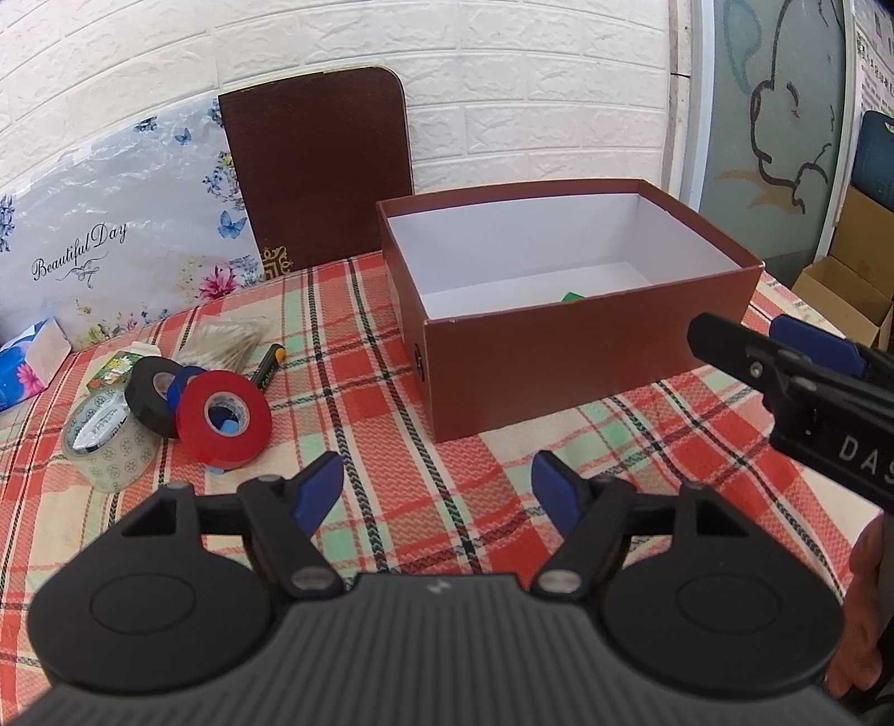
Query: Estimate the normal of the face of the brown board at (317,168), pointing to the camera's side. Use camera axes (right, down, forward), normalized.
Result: x=0.35, y=0.56, z=-0.76
